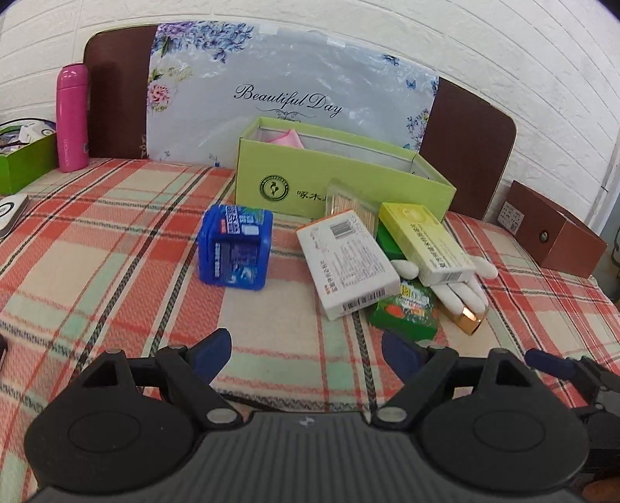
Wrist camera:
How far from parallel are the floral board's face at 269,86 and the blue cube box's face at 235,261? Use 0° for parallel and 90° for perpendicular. 1 degree.
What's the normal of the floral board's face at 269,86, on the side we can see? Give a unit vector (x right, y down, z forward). (0.06, 0.56, -0.83)
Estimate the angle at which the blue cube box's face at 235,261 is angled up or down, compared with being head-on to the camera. 37 degrees down.
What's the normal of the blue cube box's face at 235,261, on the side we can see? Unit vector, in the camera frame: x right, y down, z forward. (0.07, 0.57, -0.82)
